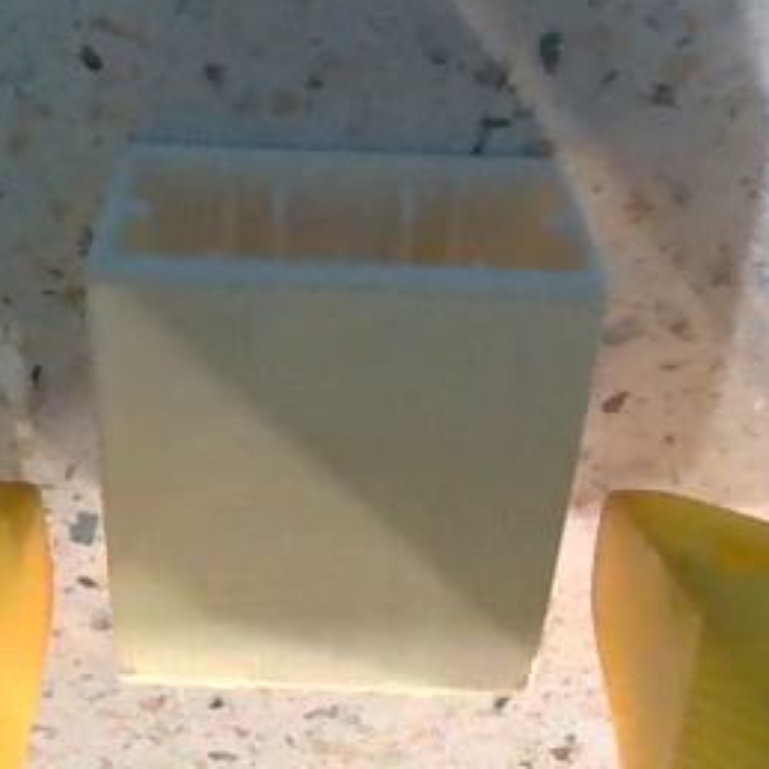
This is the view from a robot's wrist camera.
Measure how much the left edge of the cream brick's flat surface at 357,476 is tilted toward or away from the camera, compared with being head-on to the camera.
2° toward
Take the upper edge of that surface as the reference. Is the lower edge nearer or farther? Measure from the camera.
farther
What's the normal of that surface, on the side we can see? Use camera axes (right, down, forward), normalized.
[0.05, 0.62, -0.78]
